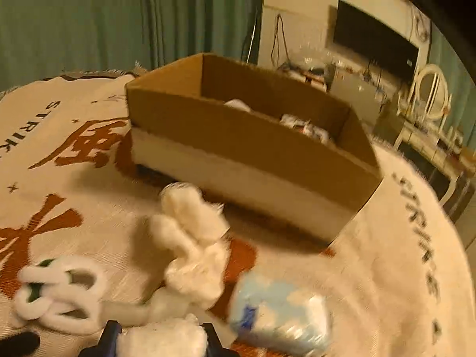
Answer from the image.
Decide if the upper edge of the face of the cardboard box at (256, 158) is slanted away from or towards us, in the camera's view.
Towards us
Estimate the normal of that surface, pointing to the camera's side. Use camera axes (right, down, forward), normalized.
(-0.23, 0.55, -0.80)
